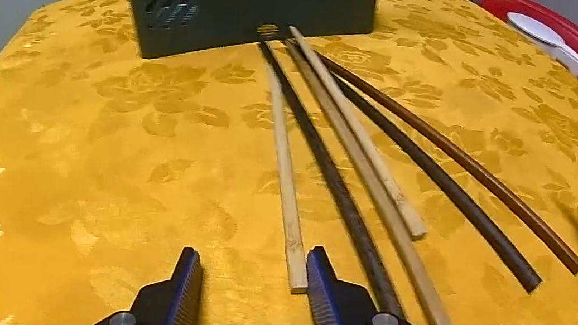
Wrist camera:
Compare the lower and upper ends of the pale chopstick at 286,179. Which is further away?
Upper
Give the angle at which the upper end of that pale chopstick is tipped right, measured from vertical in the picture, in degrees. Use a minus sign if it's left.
-7
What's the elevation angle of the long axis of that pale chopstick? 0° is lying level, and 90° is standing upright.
0 deg
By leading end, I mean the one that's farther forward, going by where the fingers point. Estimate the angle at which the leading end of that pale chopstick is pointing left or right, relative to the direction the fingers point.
1 deg left
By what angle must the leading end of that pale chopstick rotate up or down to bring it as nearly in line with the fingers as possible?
Turn it 32 deg down
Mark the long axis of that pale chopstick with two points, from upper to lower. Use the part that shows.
272,65 and 298,294
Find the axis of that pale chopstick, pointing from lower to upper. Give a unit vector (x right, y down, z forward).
(-0.09, -0.71, 0.70)
